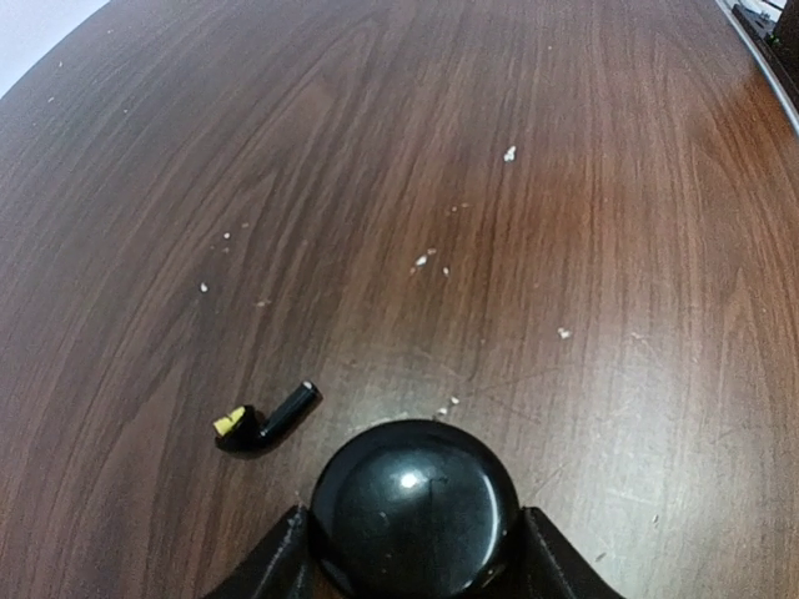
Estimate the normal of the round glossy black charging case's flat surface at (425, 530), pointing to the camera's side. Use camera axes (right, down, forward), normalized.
(-0.07, -0.36, -0.93)
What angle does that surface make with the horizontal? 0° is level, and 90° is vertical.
7°.
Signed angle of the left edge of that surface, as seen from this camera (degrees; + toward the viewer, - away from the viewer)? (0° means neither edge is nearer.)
-1
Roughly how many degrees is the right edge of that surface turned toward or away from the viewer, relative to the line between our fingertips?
2° toward.
